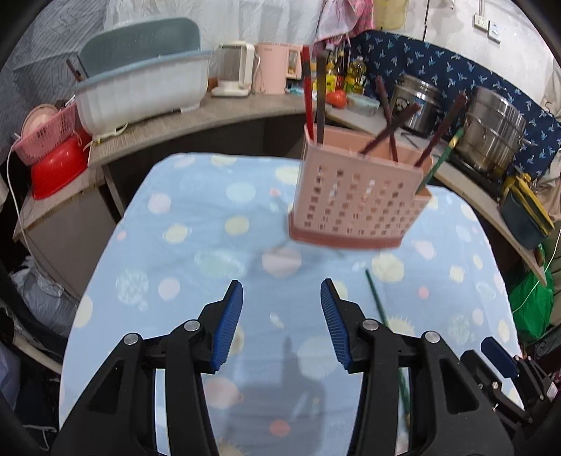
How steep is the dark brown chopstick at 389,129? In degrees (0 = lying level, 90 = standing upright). 64 degrees.
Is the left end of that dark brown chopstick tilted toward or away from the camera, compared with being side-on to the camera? Away from the camera.
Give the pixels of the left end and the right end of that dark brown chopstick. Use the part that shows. 360,155 and 418,104
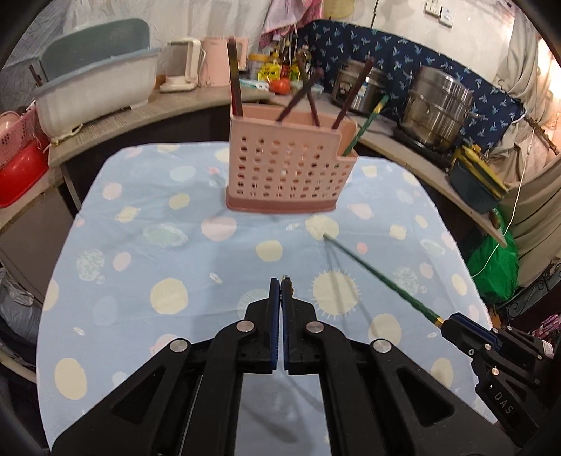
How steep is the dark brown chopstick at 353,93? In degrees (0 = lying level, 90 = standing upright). 80 degrees.
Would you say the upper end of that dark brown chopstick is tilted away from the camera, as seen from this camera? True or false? False.
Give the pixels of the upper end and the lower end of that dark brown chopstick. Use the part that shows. 372,58 and 333,129
